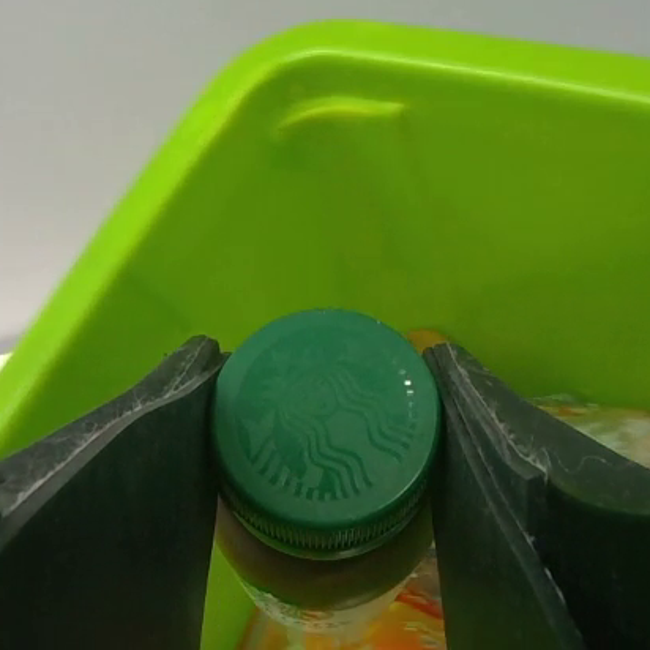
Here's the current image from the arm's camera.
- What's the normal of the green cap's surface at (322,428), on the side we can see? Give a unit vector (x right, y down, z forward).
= [-0.09, -0.51, -0.85]
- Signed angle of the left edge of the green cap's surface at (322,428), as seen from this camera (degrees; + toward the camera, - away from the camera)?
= -6
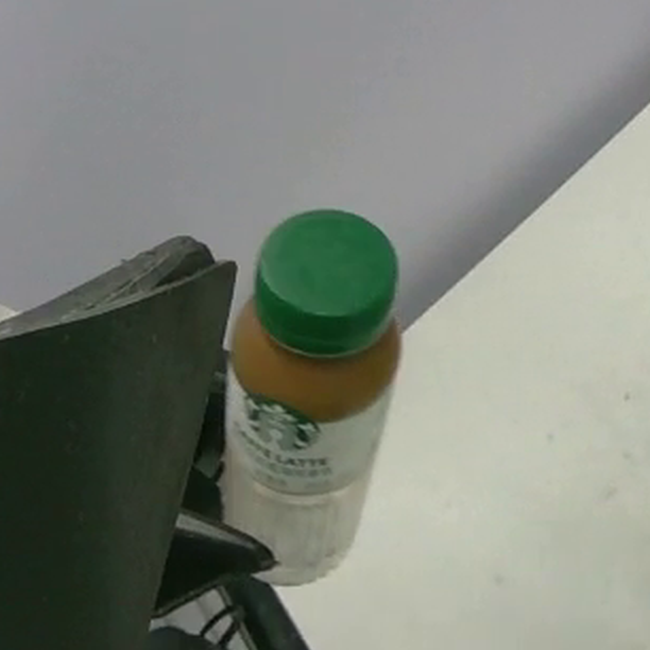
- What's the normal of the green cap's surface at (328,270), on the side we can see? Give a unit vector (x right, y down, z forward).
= [0.09, -0.47, -0.88]
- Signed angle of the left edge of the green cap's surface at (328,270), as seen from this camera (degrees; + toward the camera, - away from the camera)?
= 6
